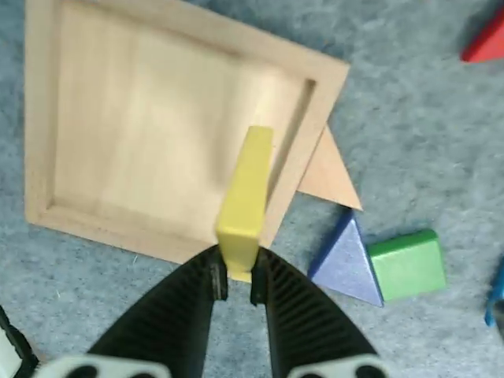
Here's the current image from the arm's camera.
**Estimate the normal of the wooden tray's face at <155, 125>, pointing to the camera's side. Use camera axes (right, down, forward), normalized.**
x=-0.03, y=0.49, z=-0.87

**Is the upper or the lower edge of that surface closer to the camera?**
Upper.

